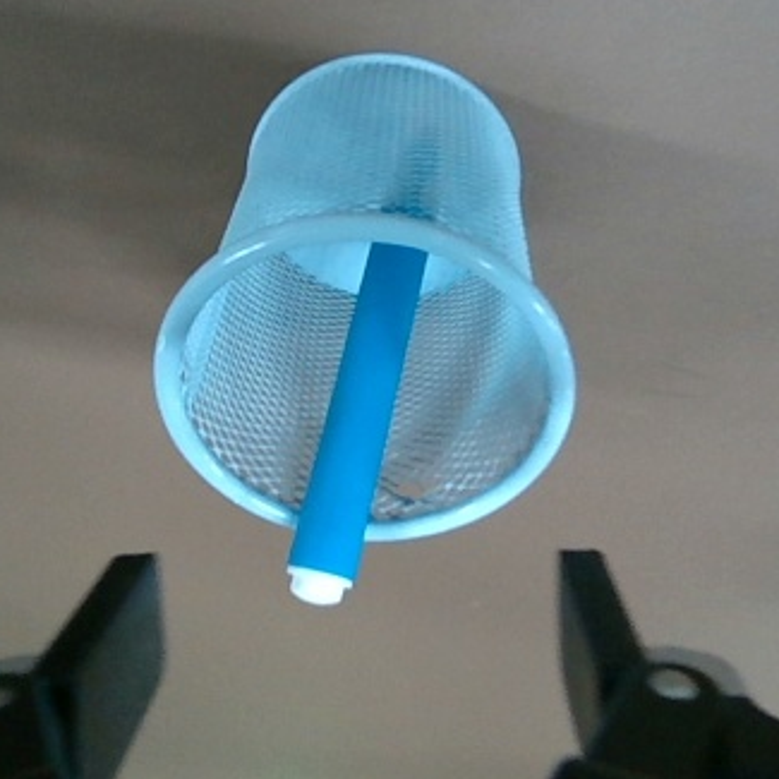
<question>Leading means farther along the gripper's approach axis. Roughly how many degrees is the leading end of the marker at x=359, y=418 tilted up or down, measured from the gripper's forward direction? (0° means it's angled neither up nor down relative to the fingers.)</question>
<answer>Up by 63°.</answer>
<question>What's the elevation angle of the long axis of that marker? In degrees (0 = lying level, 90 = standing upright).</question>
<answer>51°.</answer>
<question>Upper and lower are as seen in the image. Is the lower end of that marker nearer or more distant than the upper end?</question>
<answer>Nearer.</answer>
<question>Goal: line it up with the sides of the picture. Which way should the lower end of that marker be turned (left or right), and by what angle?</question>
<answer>Turn it right by 14°.</answer>
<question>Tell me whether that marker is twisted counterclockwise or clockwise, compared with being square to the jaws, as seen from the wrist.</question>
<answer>Clockwise.</answer>
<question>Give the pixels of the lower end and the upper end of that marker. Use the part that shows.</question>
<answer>x=314, y=605 and x=401, y=244</answer>
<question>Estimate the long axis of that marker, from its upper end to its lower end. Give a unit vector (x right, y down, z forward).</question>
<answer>x=-0.22, y=0.95, z=-0.20</answer>
